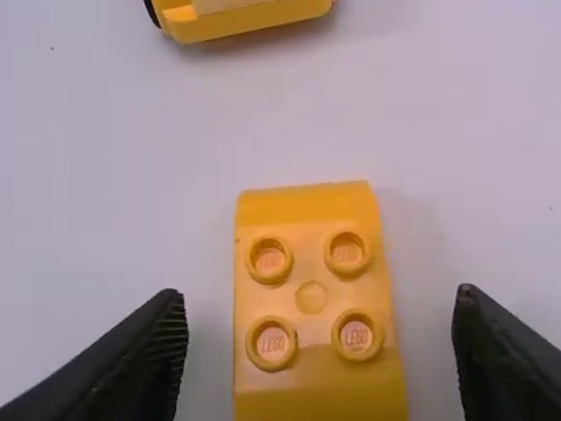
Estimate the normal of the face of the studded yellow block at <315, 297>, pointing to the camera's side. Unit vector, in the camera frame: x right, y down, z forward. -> [-0.12, -0.33, -0.94]
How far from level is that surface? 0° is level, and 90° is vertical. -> 2°.
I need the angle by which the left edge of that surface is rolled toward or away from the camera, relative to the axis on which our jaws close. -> 2° away.
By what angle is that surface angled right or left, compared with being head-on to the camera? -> 3° left.
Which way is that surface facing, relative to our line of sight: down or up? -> Up.
